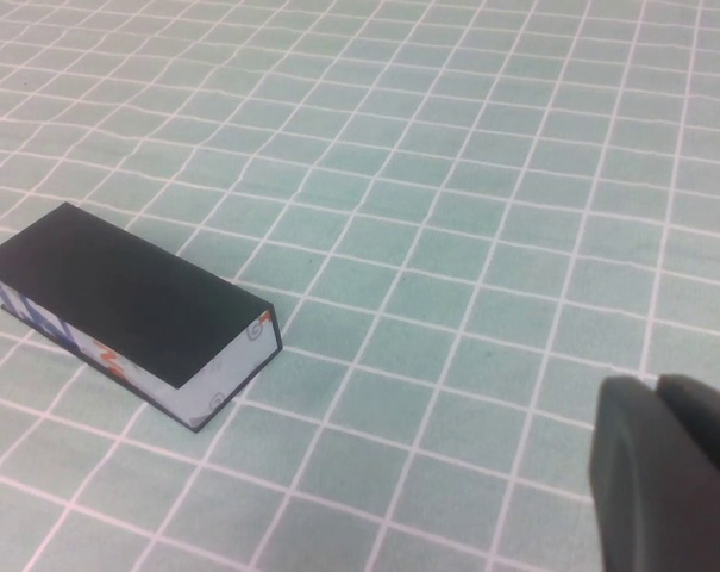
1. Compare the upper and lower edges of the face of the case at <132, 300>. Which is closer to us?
lower
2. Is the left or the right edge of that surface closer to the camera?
right
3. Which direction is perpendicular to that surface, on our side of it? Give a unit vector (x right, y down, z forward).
x=-0.08, y=-0.72, z=-0.69
